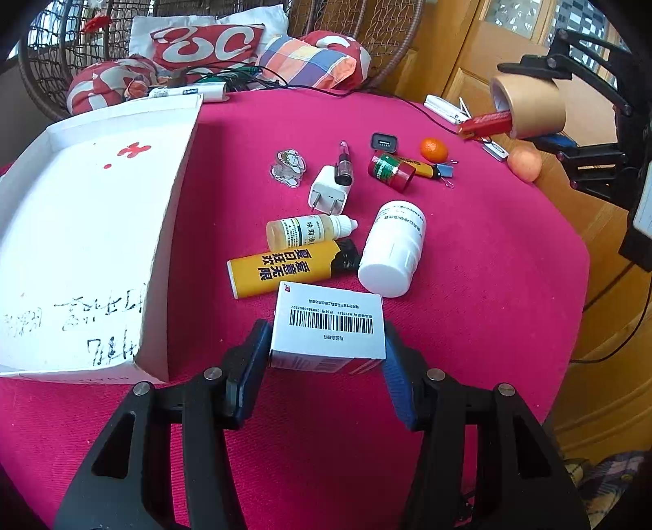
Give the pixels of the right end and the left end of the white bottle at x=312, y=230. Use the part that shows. x=357, y=224 and x=266, y=236
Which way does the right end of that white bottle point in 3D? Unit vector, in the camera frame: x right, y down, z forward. (0.89, -0.18, 0.42)
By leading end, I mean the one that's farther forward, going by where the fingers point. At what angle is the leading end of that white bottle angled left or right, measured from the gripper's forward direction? right by 64°
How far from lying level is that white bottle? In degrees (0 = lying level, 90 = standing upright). 2°
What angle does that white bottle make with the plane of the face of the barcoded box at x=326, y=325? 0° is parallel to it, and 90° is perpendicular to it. 4°
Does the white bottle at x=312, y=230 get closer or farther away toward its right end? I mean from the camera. farther away
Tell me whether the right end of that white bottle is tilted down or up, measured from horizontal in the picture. up
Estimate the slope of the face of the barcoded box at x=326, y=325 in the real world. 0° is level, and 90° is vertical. 6°
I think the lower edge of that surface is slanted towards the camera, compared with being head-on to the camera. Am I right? yep
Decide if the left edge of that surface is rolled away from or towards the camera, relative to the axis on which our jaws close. towards
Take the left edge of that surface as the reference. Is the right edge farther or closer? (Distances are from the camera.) farther
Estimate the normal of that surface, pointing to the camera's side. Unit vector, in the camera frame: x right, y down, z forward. (0.22, -0.50, -0.84)
